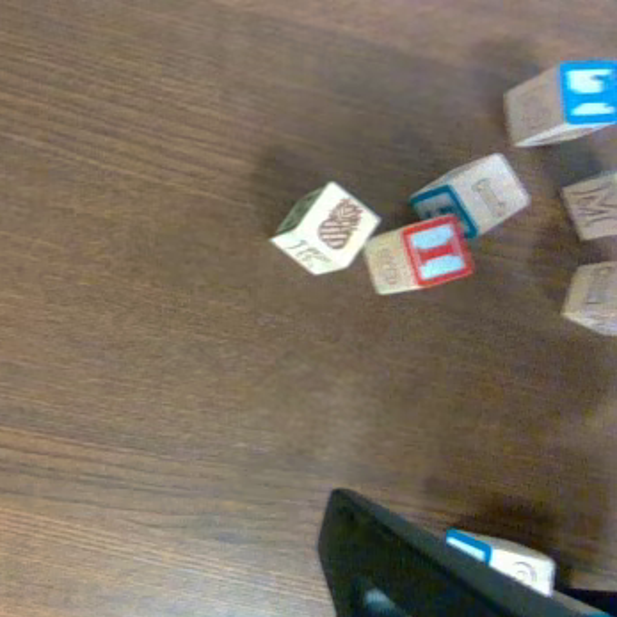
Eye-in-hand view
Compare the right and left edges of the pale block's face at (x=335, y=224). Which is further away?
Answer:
Right.
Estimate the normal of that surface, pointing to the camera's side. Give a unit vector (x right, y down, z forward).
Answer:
[0.45, -0.07, -0.89]
